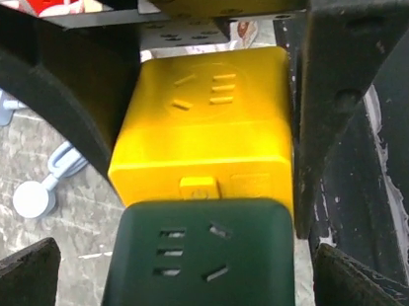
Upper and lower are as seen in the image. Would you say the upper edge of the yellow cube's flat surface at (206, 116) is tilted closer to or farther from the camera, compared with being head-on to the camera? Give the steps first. Normal (right, down, forward): (-0.17, -0.65, -0.74)
Result: farther
